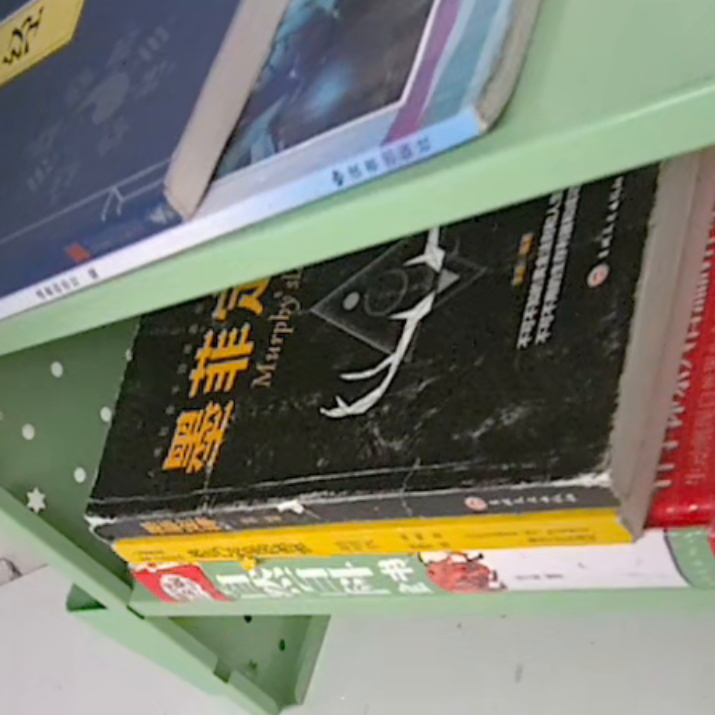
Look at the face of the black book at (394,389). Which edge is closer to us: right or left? Right.
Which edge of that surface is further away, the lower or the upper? Upper.
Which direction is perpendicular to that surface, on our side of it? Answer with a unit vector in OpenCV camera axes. x=-0.56, y=-0.58, z=-0.60
